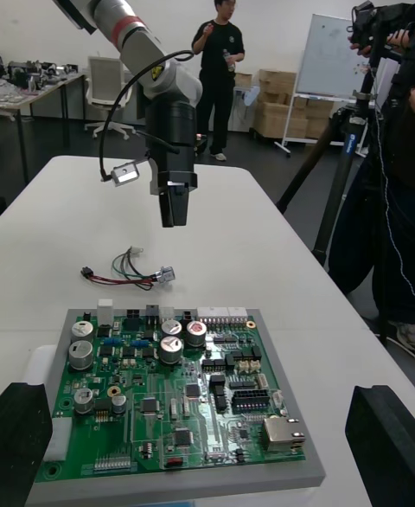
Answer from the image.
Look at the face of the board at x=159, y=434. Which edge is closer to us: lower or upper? Lower
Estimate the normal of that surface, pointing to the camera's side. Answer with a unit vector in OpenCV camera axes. x=0.12, y=-0.84, z=-0.53
